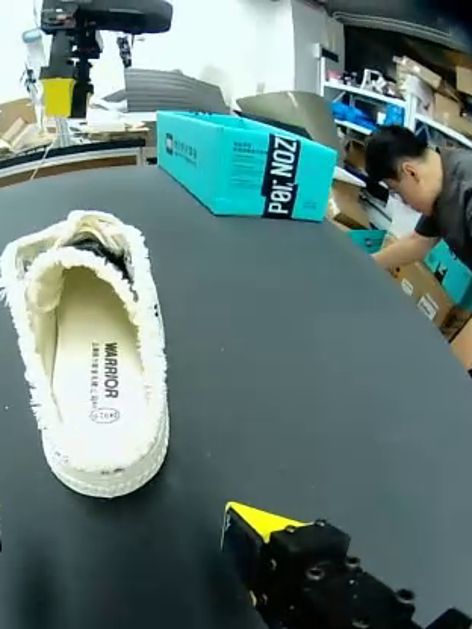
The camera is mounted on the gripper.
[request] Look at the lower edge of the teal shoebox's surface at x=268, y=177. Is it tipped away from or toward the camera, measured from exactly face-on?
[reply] Away from the camera.
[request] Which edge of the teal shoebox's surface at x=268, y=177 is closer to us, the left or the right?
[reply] The left edge.
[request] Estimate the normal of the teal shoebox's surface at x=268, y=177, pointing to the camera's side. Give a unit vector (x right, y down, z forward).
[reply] x=0.36, y=0.65, z=-0.67
